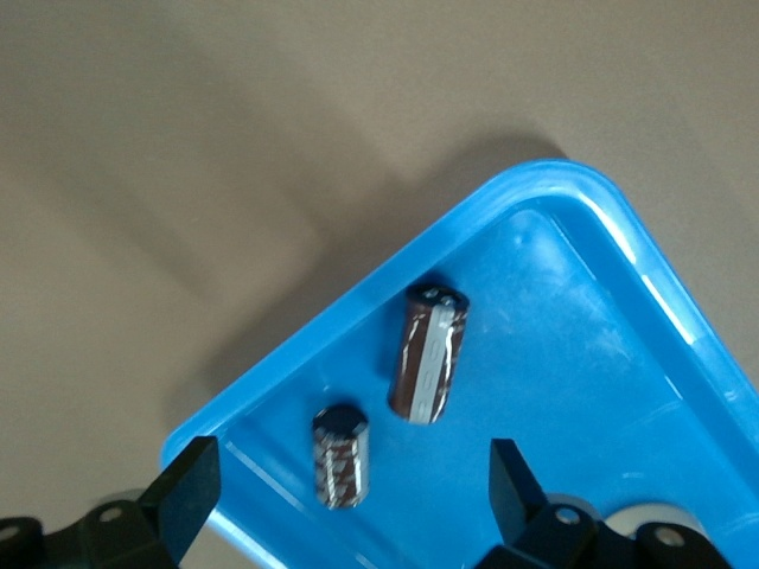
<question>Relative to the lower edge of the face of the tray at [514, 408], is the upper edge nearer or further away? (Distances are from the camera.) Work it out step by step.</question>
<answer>Normal (right, down, forward): x=-0.07, y=0.37, z=-0.93
Result: nearer</answer>
